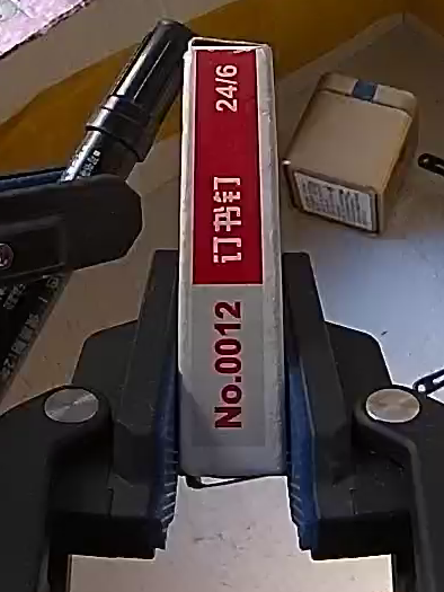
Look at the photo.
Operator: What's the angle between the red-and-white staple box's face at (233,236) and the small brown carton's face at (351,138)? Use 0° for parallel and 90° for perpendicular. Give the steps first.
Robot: Normal (right, down, forward): x=-0.06, y=-0.24, z=-0.97
Other normal: x=-0.21, y=-0.30, z=-0.93
Result: 10 degrees.
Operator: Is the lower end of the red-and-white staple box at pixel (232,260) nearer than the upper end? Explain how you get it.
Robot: Ends: lower (228,480); upper (235,39)
Axis, upper to lower (right, down, forward): x=-0.02, y=0.97, z=-0.23
Result: Yes.
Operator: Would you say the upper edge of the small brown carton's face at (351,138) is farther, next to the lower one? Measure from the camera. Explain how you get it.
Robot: Normal (right, down, forward): x=-0.21, y=-0.30, z=-0.93
Result: Yes.
